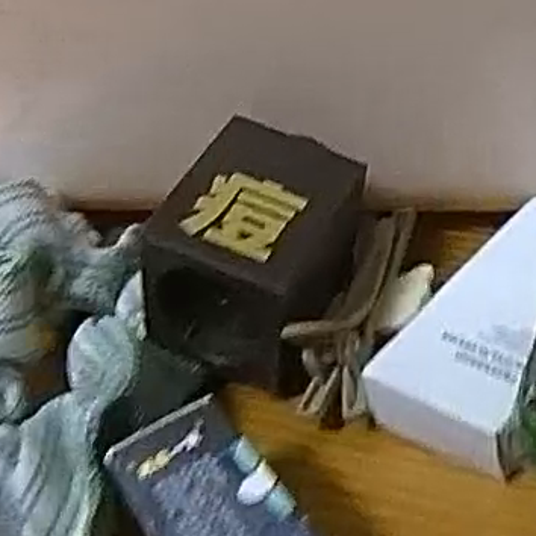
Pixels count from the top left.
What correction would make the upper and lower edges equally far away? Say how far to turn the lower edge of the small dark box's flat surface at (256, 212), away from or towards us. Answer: turn it away from us by 45 degrees
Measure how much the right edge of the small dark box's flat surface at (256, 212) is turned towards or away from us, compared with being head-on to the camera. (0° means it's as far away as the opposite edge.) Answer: away from us by 2 degrees
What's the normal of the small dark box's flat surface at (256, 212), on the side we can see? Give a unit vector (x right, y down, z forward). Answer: (0.02, -0.67, -0.74)
